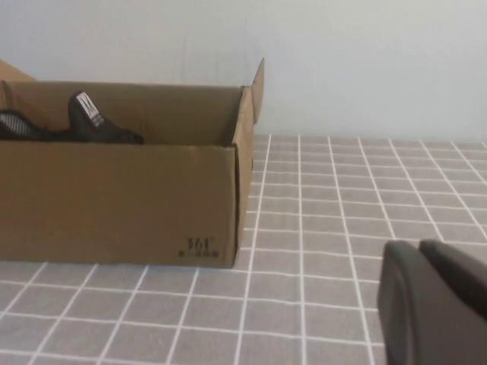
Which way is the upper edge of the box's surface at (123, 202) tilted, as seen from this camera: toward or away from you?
Toward
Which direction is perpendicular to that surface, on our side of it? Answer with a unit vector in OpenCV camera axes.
x=-0.05, y=0.50, z=-0.87
